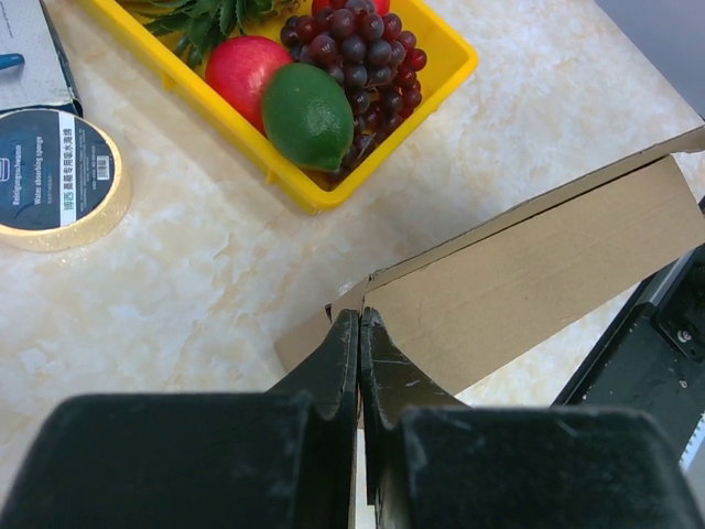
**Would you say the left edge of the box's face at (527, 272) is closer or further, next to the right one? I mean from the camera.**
closer

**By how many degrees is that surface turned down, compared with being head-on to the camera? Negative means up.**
-16

